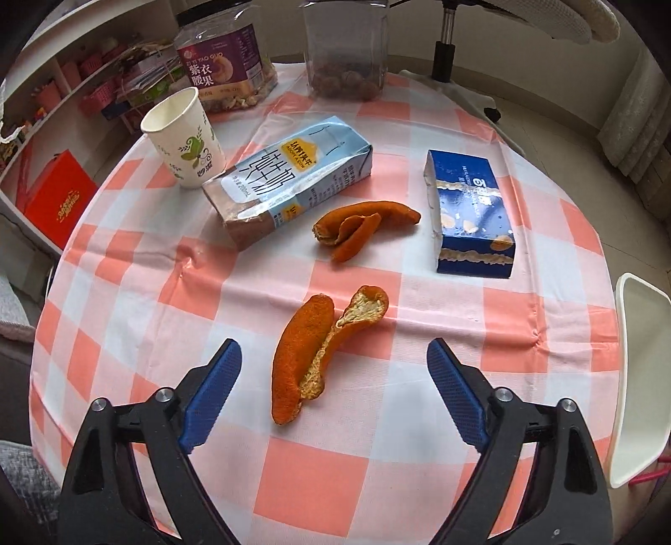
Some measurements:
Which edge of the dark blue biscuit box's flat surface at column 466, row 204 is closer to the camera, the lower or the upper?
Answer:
lower
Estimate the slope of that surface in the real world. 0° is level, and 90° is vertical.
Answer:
1 degree
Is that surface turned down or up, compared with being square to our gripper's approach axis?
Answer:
up
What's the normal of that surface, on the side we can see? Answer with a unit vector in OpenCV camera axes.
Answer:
[-0.08, -0.45, -0.89]
